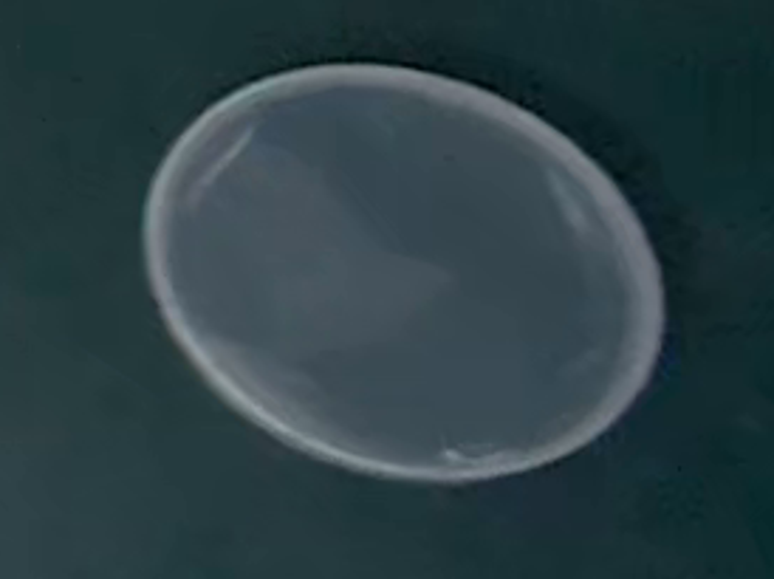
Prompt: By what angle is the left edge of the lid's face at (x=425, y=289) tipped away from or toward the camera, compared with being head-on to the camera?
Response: toward by 5 deg

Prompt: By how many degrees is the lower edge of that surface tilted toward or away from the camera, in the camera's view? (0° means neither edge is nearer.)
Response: toward by 5 deg

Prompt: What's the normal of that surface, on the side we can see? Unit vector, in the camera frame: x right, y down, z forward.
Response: x=0.07, y=-0.08, z=-0.99

